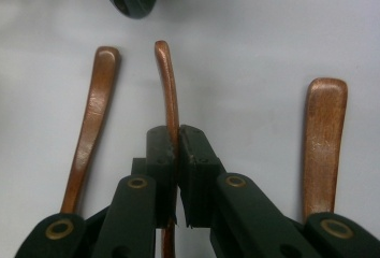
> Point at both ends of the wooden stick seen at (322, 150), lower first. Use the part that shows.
(317, 222) and (327, 78)
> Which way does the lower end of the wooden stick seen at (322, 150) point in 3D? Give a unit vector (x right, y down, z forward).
(-0.11, 0.99, -0.10)
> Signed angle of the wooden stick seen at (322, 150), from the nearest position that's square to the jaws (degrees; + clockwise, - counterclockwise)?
8
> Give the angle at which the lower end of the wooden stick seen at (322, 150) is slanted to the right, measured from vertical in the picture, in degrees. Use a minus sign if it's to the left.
-4
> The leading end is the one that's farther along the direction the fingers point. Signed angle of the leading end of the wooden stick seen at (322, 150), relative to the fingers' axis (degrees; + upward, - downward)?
68
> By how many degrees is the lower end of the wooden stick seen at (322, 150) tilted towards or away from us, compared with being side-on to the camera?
4 deg towards.
